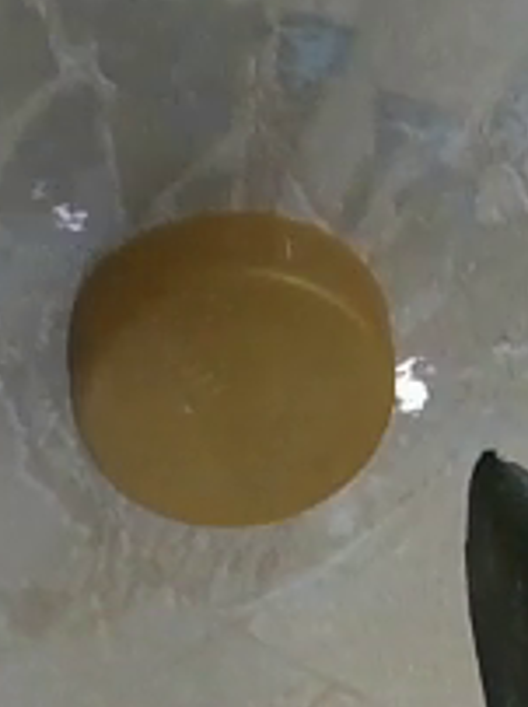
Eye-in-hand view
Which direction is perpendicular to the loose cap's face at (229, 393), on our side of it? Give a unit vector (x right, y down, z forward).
(0.12, 0.52, -0.84)
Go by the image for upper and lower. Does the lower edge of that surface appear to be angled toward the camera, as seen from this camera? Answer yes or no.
no
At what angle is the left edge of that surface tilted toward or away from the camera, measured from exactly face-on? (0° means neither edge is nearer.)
6 deg toward
